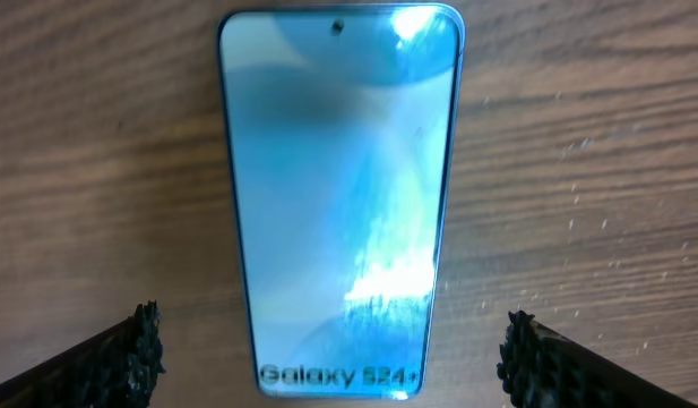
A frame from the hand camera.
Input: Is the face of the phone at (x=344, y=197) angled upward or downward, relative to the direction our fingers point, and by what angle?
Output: Upward by 4°.
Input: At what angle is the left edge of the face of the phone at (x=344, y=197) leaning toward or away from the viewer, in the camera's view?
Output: 0°.
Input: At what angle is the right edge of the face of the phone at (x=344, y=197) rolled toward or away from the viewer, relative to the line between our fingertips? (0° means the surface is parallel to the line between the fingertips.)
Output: Toward the viewer by 1°.
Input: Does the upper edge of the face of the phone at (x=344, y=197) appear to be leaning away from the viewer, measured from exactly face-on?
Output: No.
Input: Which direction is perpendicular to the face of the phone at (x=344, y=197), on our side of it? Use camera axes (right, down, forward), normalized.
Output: (0.01, 0.38, -0.93)
